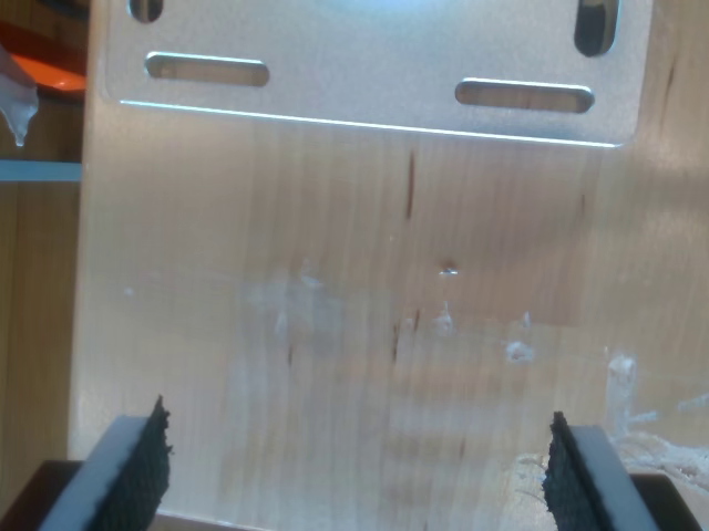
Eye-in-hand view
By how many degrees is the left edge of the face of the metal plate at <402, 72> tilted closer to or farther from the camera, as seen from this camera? 4 degrees farther
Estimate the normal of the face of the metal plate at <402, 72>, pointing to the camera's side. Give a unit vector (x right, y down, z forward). x=-0.14, y=0.21, z=-0.97
